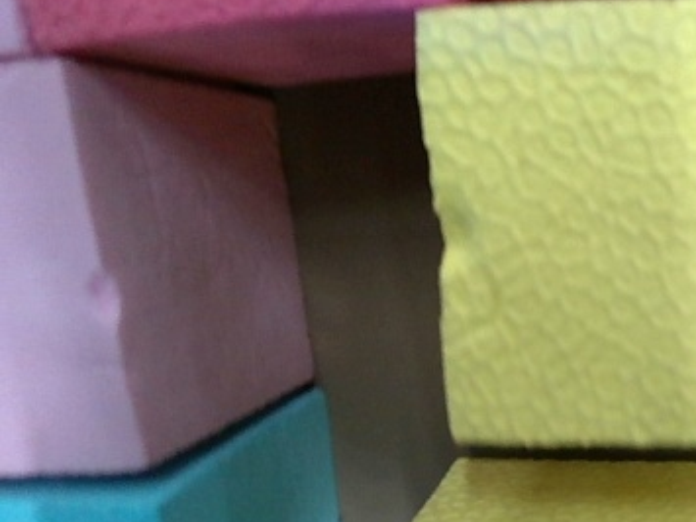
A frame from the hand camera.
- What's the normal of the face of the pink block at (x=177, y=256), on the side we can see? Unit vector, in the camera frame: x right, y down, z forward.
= x=0.90, y=-0.06, z=-0.43
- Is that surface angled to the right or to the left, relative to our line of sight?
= Right.
